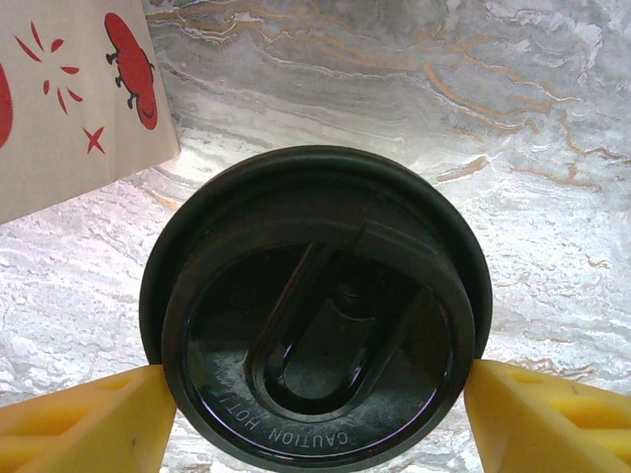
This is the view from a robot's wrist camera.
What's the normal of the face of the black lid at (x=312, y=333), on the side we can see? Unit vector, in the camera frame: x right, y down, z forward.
[0.01, 0.40, -0.92]
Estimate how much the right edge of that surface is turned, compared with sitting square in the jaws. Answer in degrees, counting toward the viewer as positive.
0
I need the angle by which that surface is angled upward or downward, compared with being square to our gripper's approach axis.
Up by 2°.
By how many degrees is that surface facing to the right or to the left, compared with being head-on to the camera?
0°.
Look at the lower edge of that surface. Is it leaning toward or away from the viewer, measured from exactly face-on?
Away.
